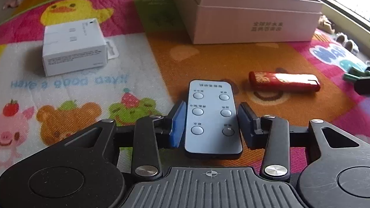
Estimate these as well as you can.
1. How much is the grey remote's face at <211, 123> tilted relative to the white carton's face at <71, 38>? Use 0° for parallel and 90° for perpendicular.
8 deg.
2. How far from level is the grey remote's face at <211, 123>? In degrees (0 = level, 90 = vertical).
6 deg.
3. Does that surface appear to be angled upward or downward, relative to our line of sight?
Up.
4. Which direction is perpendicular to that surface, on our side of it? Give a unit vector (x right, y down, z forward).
(-0.03, -0.68, -0.74)
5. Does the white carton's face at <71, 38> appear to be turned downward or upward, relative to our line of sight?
Up.
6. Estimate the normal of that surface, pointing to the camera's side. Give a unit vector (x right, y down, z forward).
(0.11, -0.70, -0.71)
